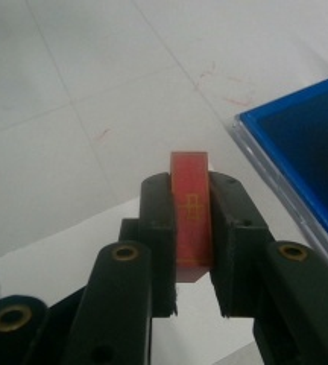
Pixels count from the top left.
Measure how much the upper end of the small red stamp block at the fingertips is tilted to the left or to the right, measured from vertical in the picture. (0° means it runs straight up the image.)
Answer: 3 degrees left
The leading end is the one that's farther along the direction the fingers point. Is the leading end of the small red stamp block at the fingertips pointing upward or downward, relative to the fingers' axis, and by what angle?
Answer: 46 degrees up
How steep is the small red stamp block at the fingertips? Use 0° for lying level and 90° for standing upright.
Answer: 3 degrees
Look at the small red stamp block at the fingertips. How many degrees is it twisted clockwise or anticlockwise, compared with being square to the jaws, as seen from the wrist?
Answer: 1 degree anticlockwise
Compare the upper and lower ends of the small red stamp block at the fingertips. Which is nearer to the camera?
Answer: lower
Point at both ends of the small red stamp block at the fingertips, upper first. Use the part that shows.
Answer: <188, 152> and <195, 282>
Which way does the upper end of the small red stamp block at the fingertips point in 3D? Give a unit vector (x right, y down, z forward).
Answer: [-0.02, -0.90, 0.44]
